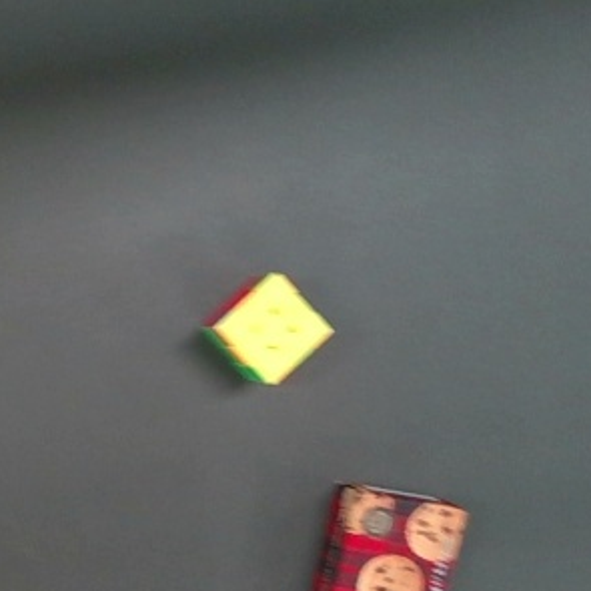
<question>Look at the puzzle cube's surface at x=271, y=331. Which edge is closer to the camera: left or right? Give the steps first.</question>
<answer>Normal (right, down, forward): [0.33, -0.04, -0.94]
Result: Left.</answer>
